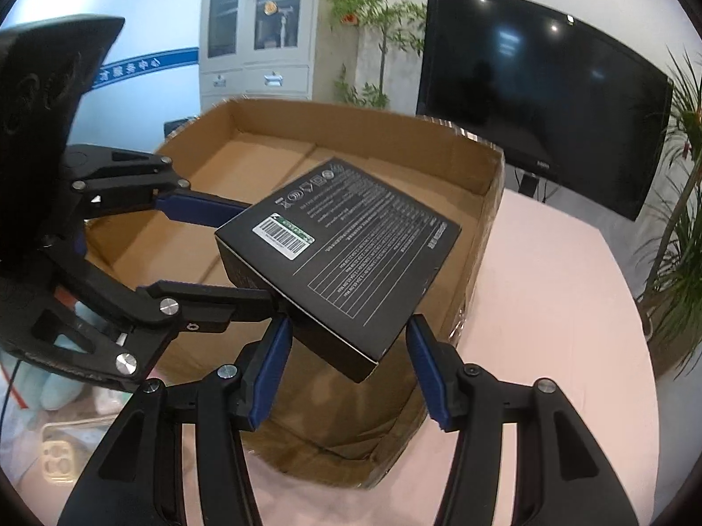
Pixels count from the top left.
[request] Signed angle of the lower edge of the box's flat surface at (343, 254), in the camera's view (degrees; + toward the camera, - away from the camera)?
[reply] 35
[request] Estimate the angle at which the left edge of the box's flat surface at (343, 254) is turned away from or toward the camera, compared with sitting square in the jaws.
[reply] toward the camera by 8°
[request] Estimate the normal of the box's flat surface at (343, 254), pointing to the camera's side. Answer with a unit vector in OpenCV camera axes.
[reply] [0.16, -0.54, -0.83]
